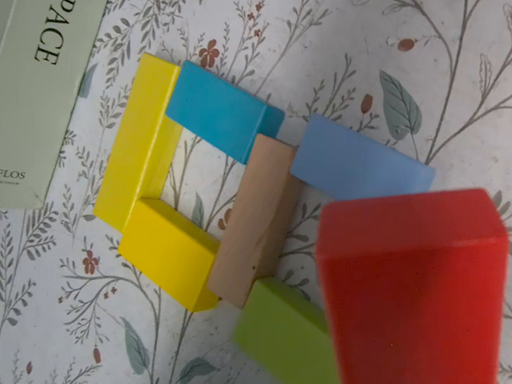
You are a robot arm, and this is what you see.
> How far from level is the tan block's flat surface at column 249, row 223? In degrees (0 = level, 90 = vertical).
1 deg
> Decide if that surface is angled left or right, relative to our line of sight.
Left
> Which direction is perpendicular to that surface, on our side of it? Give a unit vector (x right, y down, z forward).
(-0.64, -0.09, -0.76)
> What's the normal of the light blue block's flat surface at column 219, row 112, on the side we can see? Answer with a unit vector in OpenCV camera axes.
(-0.64, -0.06, -0.76)
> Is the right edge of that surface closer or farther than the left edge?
Closer
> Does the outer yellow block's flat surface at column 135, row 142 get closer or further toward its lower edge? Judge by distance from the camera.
Closer
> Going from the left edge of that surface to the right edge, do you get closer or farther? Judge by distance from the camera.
Closer
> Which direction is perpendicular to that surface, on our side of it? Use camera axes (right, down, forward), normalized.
(-0.65, -0.08, -0.76)
